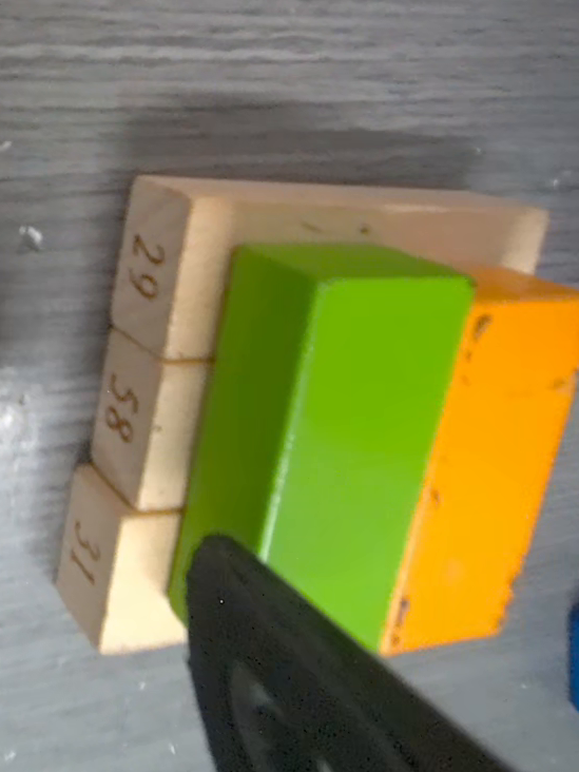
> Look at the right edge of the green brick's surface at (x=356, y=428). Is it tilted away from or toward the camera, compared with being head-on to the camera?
Away.
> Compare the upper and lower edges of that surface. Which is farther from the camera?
Lower.
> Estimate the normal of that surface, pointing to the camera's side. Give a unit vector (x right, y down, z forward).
x=0.68, y=0.42, z=-0.60
